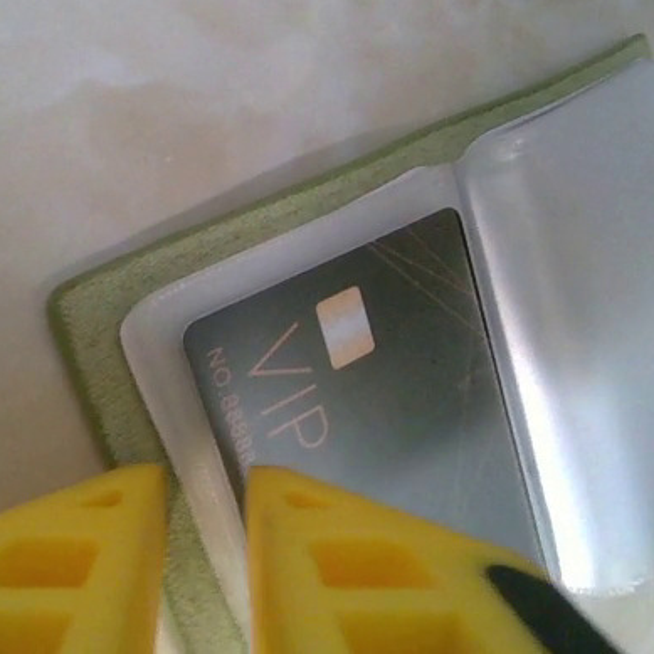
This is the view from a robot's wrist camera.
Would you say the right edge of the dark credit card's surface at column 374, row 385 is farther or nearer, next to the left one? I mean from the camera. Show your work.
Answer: Normal (right, down, forward): [0.60, 0.09, -0.79]
Result: farther
